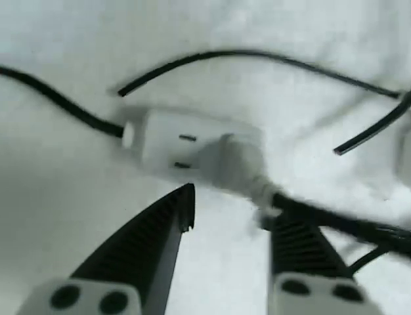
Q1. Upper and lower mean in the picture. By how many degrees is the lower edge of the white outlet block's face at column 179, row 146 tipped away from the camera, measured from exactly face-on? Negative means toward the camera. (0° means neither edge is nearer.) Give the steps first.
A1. Normal (right, down, forward): x=0.05, y=0.13, z=-0.99
Result: 5

